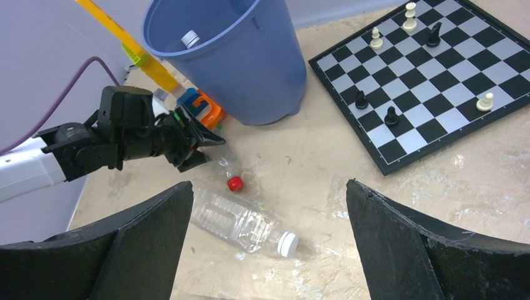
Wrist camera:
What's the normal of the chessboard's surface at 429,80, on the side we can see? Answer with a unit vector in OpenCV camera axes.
(-0.40, -0.41, -0.82)
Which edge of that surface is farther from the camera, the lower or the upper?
Upper
